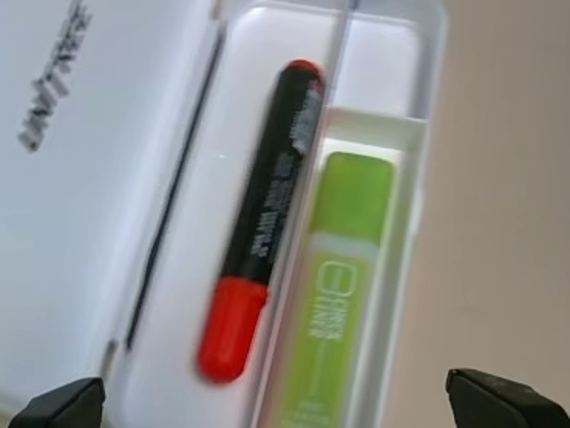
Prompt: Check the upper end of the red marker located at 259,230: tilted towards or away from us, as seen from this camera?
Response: Away

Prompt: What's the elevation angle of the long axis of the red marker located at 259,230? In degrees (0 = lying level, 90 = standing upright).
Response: 2 degrees

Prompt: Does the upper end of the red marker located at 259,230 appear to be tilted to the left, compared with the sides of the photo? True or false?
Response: False

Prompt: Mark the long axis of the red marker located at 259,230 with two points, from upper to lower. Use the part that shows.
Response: 307,61 and 216,382

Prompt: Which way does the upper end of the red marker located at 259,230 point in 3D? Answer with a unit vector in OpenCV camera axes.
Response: [0.22, -0.83, 0.51]

